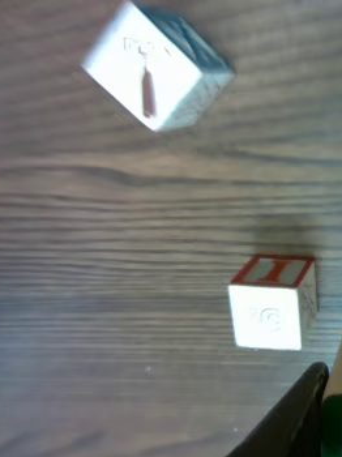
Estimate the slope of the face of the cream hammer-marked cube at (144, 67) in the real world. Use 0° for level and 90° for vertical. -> 1°.
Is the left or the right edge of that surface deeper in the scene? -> Left.
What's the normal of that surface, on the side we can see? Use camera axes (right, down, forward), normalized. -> x=-0.48, y=0.35, z=-0.80
